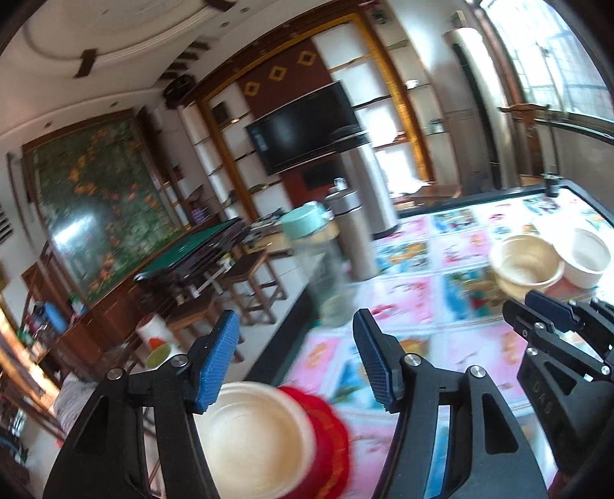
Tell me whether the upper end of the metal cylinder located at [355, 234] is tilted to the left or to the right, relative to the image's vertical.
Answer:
left
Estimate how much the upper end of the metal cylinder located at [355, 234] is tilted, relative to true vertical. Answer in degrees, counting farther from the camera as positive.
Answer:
0
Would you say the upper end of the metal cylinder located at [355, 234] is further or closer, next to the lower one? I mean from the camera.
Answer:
closer
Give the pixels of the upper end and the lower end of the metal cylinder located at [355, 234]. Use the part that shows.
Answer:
[341, 190] and [368, 279]
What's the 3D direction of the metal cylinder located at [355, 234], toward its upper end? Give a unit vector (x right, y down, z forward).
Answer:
x=-0.34, y=-0.86, z=-0.37
